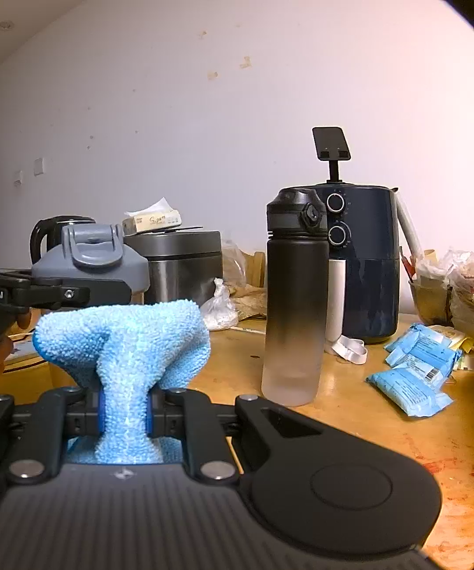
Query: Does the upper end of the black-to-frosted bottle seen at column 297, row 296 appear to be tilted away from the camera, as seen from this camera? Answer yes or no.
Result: No
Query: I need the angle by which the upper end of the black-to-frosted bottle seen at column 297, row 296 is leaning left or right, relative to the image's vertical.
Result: 2° right
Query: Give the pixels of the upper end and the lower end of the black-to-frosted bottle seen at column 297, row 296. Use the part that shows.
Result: column 293, row 187 and column 287, row 405
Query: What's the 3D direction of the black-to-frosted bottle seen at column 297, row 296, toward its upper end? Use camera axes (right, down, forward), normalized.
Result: x=-0.02, y=-0.99, z=-0.17
